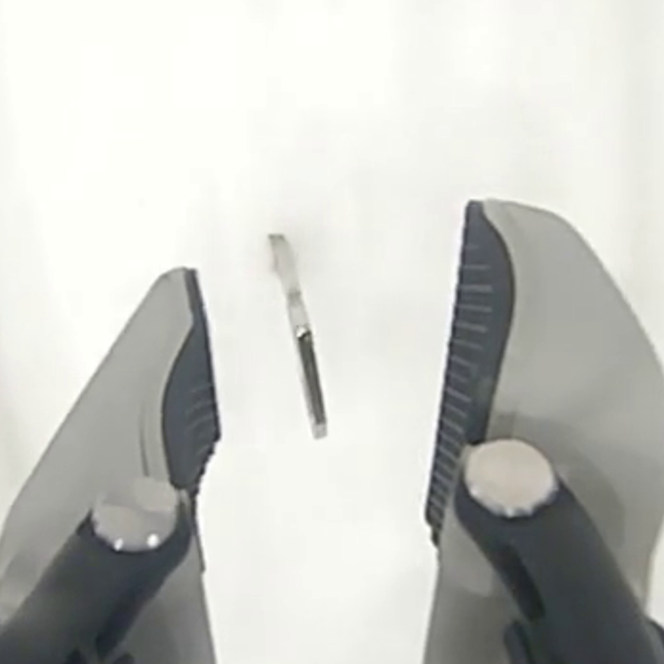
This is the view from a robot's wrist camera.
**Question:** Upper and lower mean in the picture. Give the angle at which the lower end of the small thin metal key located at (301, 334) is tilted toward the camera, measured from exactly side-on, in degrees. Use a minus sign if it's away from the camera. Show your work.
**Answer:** Ends: lower (324, 436); upper (278, 232)
Axis, upper to lower (right, down, forward): (0.18, 0.88, 0.44)
Result: -26

